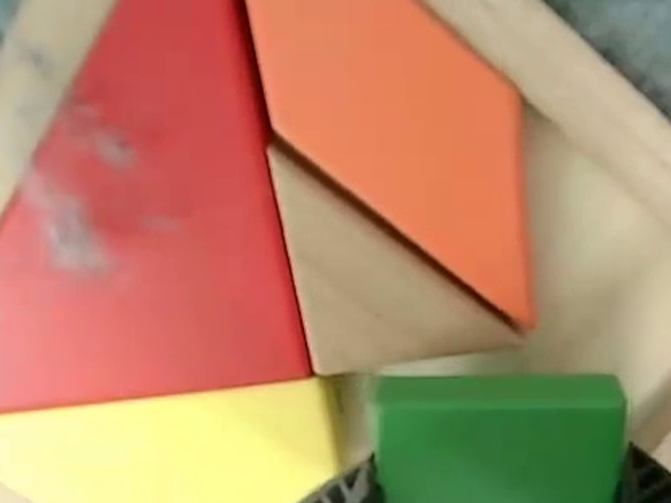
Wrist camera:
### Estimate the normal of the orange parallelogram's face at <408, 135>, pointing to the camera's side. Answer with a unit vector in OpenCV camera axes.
x=-0.17, y=0.23, z=-0.96

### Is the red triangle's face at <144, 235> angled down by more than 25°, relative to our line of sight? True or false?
false

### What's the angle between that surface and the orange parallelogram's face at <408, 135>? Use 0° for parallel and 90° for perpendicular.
1°

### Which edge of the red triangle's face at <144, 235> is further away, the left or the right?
left

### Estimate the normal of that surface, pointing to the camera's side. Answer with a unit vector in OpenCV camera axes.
x=-0.18, y=0.22, z=-0.96

